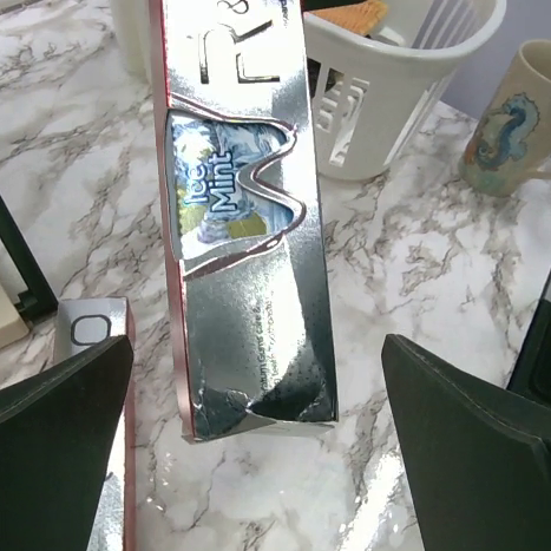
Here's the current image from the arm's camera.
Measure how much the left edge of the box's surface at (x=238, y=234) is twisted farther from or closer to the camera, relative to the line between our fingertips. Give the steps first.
Normal (right, down, forward): (0.14, -0.16, -0.98)
Line between the fingertips: (1.00, 0.00, 0.00)
Result: closer by 8°
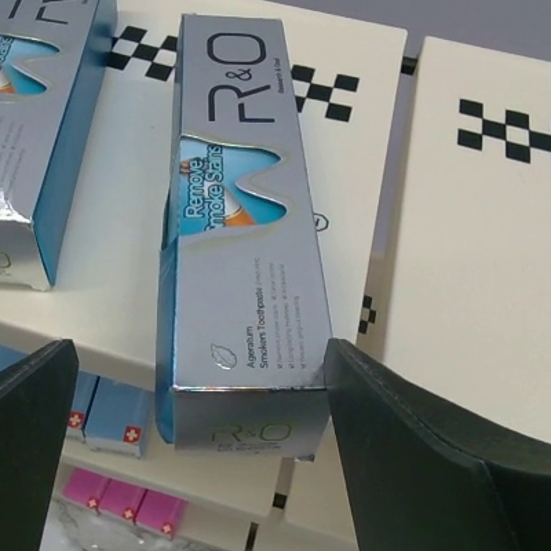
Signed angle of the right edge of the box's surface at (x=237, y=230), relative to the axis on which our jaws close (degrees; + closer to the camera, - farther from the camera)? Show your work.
Normal (right, down, forward): (0.17, -0.58, -0.80)
Line between the fingertips: (0.99, 0.00, 0.10)
Result: -5
